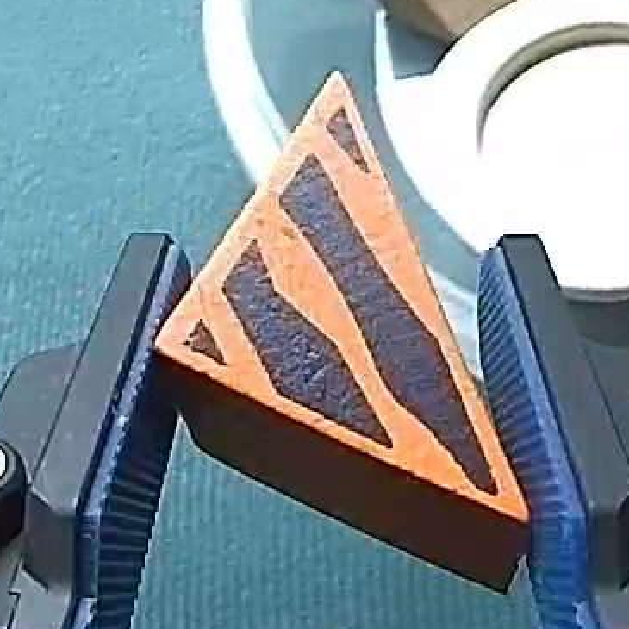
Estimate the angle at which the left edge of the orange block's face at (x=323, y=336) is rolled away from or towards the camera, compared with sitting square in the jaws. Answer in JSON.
{"direction": "away", "degrees": 1}

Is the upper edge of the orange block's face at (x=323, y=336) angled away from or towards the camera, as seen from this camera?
Away

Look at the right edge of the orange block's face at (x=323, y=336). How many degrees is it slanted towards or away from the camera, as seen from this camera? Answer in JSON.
{"direction": "towards", "degrees": 2}

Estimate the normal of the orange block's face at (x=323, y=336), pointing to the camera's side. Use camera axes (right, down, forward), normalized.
(-0.04, -0.51, -0.86)

